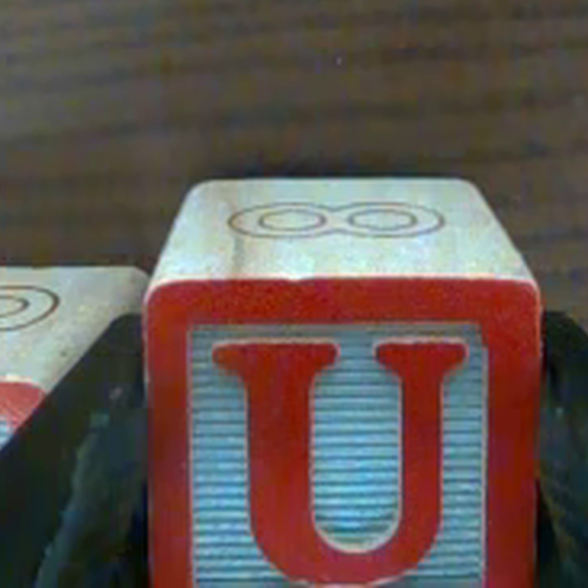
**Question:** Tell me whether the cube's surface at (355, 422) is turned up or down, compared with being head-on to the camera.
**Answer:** Down

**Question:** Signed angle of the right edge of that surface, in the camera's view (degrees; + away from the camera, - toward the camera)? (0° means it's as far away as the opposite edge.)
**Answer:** 0

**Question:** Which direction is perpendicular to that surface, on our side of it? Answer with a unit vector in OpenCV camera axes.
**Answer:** [-0.06, 0.34, -0.94]

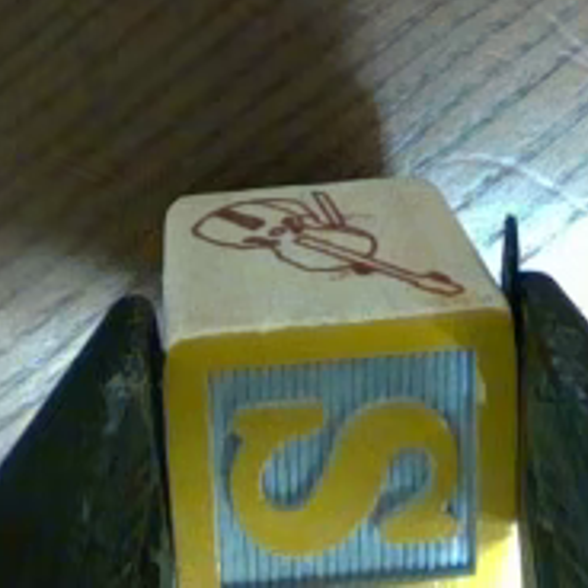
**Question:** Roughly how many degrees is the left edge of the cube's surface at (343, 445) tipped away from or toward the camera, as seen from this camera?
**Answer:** Toward the camera by 8°

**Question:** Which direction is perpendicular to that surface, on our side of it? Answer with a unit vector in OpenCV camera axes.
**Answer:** [0.08, 0.30, -0.95]

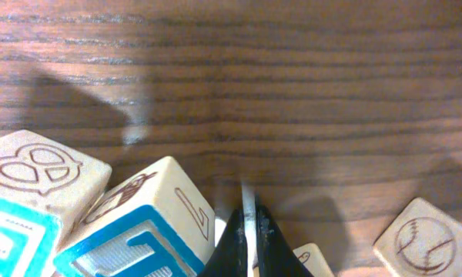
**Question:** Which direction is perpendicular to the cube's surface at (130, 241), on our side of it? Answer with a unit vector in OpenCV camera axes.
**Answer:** [0.13, 0.17, -0.98]

